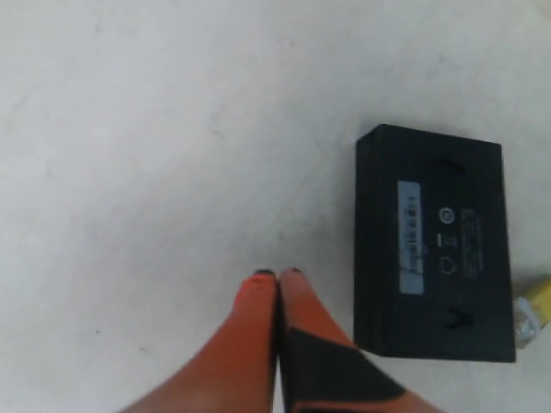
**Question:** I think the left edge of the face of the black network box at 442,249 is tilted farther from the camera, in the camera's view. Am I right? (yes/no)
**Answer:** No.

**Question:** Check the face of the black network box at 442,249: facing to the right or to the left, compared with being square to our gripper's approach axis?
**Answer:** To the right.

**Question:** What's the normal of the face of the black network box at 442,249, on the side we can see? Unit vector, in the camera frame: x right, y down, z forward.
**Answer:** x=0.24, y=-0.18, z=-0.95

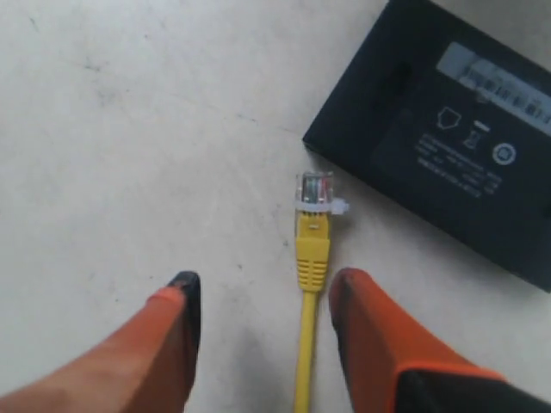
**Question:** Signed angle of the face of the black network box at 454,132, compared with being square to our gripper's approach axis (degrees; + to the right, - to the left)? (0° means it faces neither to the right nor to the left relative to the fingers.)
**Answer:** -7

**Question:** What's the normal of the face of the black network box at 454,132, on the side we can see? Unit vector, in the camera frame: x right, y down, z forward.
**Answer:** x=-0.09, y=0.10, z=-0.99

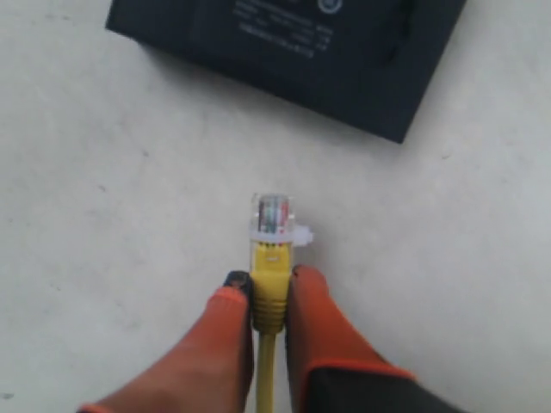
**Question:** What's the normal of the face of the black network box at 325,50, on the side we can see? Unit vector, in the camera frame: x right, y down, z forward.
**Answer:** x=0.02, y=0.29, z=-0.96

